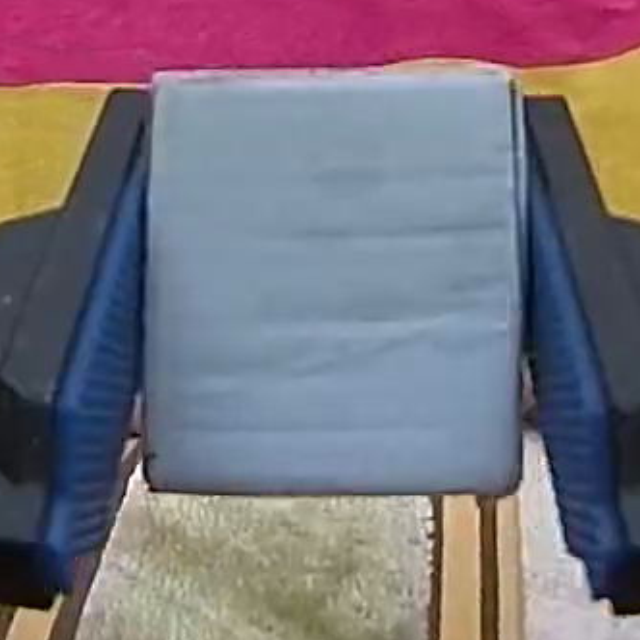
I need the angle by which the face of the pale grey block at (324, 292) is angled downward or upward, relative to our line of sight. 1 deg down
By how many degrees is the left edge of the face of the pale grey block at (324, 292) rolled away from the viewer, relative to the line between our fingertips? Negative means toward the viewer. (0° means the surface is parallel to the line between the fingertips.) 6
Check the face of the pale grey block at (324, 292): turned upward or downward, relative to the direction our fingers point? Up
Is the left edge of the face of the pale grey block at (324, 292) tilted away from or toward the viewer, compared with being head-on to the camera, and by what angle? 6 deg away
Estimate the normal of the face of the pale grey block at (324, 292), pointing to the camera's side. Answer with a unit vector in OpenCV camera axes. x=-0.12, y=0.04, z=-0.99
